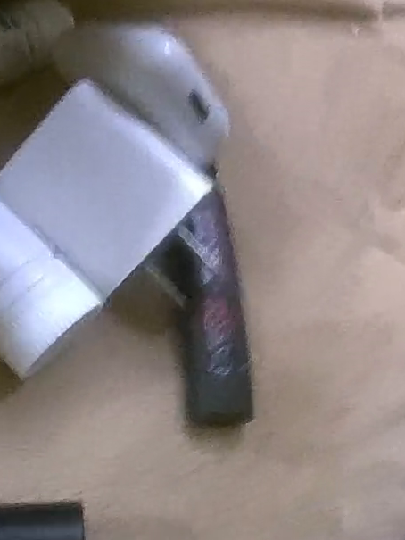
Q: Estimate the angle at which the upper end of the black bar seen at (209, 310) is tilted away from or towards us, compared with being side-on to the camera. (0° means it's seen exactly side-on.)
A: 9 deg away
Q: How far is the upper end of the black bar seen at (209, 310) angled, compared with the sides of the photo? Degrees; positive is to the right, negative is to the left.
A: -7
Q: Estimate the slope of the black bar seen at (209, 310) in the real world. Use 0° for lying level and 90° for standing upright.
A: 6 deg
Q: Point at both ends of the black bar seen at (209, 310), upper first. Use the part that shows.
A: (189, 193) and (220, 428)
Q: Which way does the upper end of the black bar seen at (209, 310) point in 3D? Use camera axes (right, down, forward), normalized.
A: [-0.13, -0.97, 0.22]
